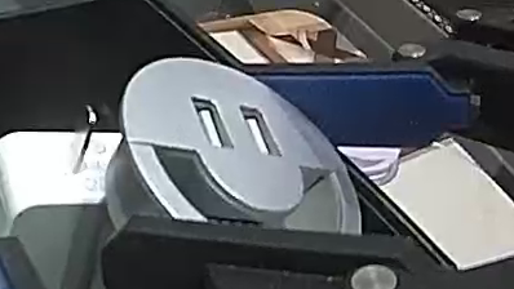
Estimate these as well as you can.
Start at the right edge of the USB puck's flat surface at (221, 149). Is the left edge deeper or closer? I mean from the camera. Closer
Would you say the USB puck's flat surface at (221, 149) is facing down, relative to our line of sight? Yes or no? No
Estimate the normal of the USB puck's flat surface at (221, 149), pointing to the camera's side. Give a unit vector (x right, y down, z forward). [0.52, -0.68, -0.52]
